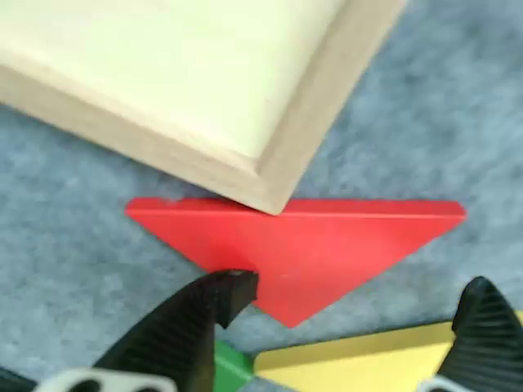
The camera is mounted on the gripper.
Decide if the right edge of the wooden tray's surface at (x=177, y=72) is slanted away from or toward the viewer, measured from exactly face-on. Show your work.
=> Normal (right, down, forward): x=-0.09, y=0.55, z=-0.83
Result: toward
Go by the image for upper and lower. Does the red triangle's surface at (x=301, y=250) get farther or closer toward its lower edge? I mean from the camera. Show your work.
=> Normal (right, down, forward): x=-0.09, y=0.59, z=-0.80
Result: farther
